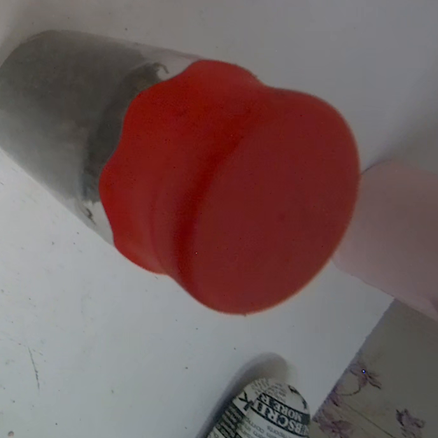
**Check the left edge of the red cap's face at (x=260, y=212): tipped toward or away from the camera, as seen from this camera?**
toward the camera

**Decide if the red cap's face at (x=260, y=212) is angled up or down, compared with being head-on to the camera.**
down

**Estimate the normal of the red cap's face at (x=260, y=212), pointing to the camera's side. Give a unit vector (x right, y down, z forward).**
x=0.72, y=0.42, z=-0.56

